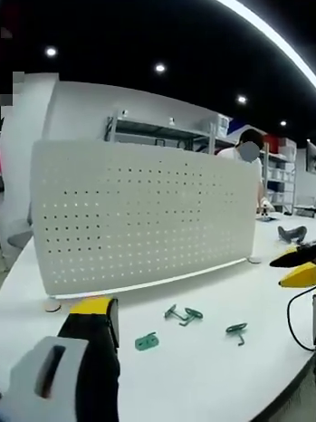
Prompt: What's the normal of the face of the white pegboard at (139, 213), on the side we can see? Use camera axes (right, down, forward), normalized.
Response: [0.39, 0.15, -0.91]

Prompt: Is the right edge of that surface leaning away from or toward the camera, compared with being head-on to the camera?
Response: away

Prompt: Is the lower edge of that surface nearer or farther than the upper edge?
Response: farther

